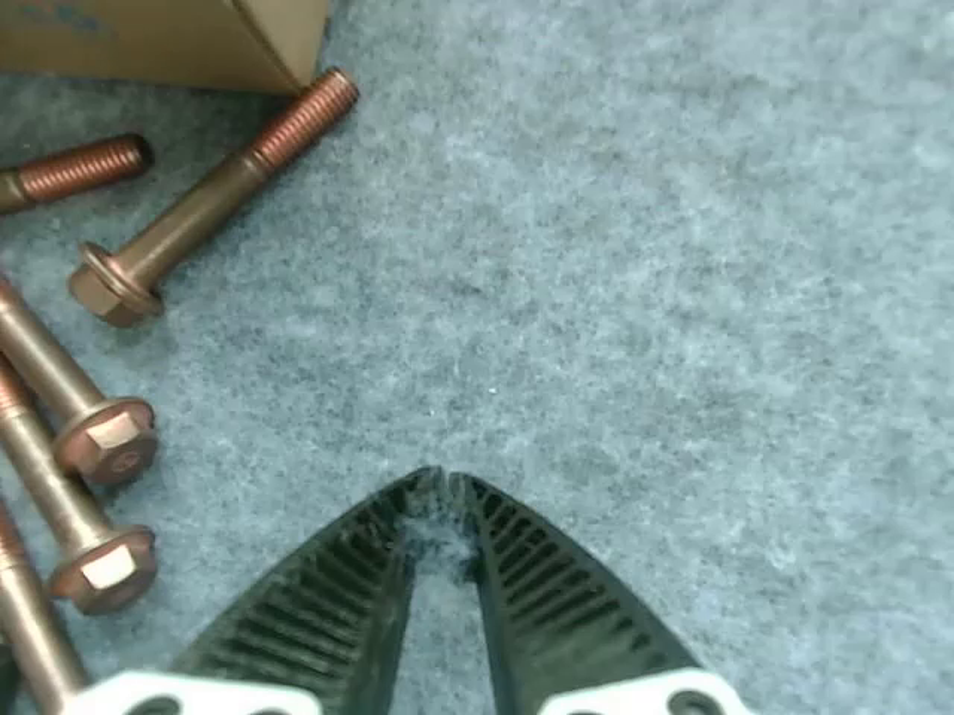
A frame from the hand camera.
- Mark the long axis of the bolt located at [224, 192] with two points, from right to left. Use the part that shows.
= [349, 78] and [92, 312]
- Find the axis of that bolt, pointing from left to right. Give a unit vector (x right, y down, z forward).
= (0.69, -0.71, 0.12)
